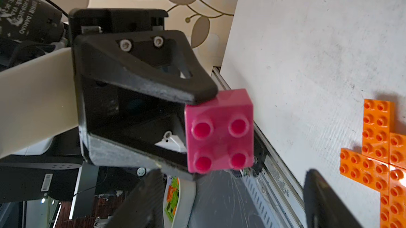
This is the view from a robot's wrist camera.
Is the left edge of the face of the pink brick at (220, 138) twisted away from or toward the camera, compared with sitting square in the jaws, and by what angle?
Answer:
toward by 8°
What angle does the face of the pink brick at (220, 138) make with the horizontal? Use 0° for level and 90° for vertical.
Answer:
75°
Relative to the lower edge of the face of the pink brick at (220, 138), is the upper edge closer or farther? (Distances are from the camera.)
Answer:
closer
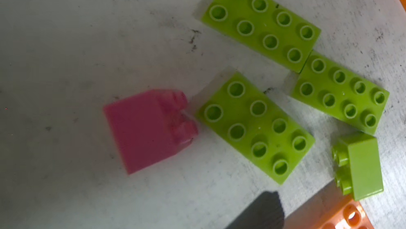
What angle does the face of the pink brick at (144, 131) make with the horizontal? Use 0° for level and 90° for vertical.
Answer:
2°
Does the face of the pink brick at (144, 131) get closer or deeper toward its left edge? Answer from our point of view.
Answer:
deeper
